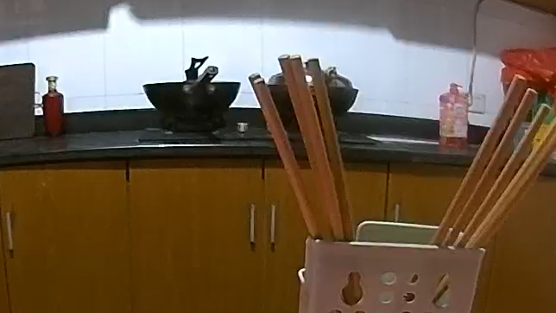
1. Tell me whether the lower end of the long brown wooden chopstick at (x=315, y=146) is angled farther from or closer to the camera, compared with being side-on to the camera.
Farther from the camera
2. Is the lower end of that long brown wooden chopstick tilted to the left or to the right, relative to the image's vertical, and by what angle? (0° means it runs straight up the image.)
To the right by 15°
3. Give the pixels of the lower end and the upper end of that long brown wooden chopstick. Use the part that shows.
(x=338, y=238) and (x=288, y=54)
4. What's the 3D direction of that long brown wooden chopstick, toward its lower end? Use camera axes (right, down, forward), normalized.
(0.26, 0.87, 0.41)
